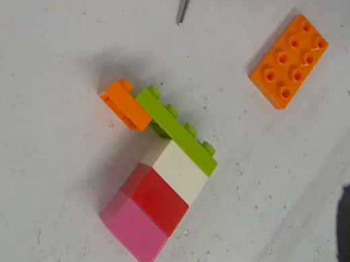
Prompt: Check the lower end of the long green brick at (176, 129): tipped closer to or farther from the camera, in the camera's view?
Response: Farther.

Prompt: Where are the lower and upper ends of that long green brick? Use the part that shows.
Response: (215, 168) and (140, 92)

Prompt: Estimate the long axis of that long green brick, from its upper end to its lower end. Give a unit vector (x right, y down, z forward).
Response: x=0.72, y=0.64, z=0.29

